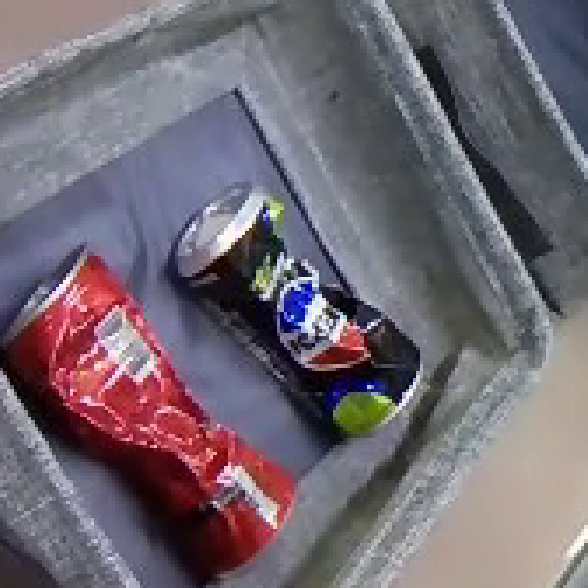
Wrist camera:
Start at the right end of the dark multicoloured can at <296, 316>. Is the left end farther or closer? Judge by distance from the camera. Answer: closer
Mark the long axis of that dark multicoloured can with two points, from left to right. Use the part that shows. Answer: <196, 217> and <399, 411>
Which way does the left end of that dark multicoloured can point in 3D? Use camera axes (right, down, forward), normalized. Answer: [-0.71, -0.65, -0.29]
